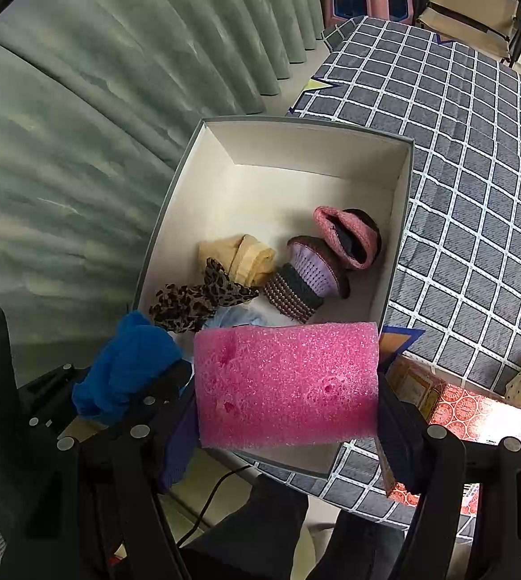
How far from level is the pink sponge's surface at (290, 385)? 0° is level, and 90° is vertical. 14°
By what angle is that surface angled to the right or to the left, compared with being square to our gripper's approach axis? to the right by 1°
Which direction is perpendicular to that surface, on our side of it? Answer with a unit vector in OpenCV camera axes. [-0.09, -0.22, -0.97]
